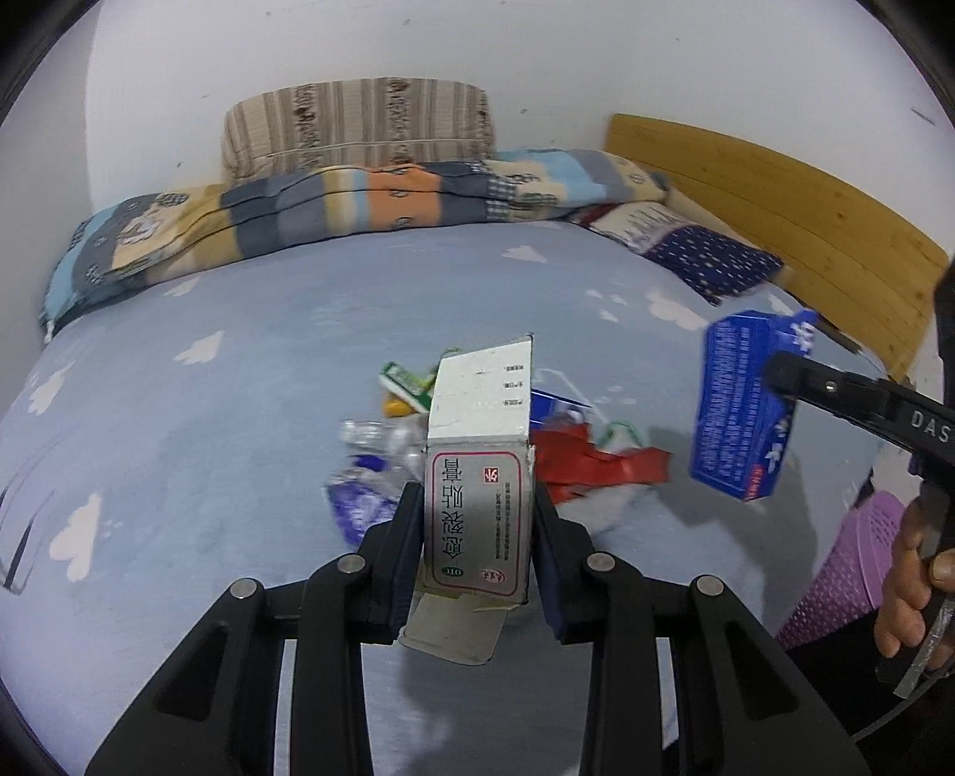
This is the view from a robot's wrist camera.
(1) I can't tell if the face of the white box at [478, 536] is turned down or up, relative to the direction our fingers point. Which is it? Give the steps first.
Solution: Normal (right, down, forward): x=-0.32, y=-0.16, z=-0.93
Fingers: x=-0.01, y=-0.24, z=0.97
Result: Up.
